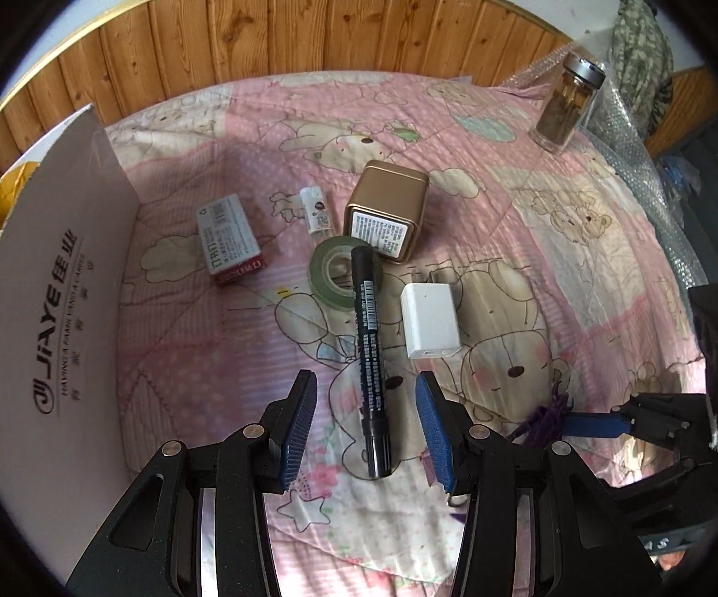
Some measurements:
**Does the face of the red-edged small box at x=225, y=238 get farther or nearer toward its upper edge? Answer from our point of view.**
farther

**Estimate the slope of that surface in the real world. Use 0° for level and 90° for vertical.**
1 degree

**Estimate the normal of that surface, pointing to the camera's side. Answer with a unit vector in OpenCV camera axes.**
(0.09, -0.43, -0.90)

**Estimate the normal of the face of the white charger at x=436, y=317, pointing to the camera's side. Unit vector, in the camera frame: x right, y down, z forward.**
(0.08, -0.41, -0.91)

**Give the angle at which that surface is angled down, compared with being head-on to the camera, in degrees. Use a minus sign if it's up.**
-22

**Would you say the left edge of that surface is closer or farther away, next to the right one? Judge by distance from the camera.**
closer

